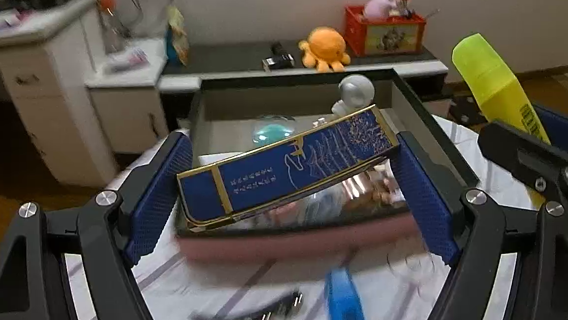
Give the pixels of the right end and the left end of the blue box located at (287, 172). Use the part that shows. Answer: (392, 127) and (179, 207)
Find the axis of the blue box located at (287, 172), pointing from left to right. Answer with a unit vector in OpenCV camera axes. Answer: [0.93, -0.36, 0.10]
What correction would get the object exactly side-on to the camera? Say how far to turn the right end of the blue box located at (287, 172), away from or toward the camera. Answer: turn it 6° toward the camera
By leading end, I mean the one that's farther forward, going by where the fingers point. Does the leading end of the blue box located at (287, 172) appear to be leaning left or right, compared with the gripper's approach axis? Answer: right
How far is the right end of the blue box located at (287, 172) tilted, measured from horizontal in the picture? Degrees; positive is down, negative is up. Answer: -21
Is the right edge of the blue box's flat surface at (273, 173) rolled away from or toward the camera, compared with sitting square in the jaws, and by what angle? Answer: 1° away
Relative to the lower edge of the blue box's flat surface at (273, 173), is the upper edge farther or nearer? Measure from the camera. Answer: farther
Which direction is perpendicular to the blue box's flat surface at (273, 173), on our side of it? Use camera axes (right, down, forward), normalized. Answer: [0.02, -0.21, -0.98]
